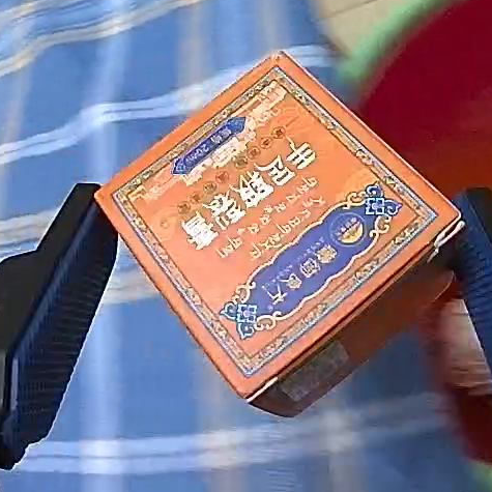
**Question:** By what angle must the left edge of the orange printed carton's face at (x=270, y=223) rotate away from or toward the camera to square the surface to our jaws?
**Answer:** turn it 13° toward the camera

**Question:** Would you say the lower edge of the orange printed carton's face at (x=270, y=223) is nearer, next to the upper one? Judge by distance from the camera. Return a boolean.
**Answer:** true

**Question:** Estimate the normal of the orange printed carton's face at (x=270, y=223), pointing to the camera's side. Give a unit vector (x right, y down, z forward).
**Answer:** (-0.27, -0.34, -0.90)

